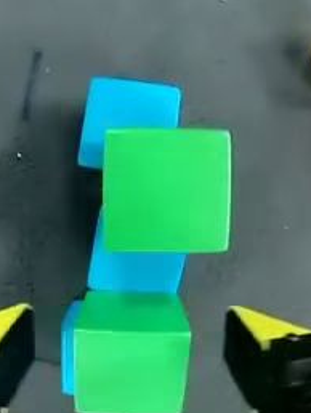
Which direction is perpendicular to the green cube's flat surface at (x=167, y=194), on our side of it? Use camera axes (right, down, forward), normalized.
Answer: (0.08, 0.07, -0.99)
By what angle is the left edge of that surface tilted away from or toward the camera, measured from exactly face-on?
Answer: 6° toward
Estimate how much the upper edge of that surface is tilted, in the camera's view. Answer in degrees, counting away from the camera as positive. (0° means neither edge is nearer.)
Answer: -2
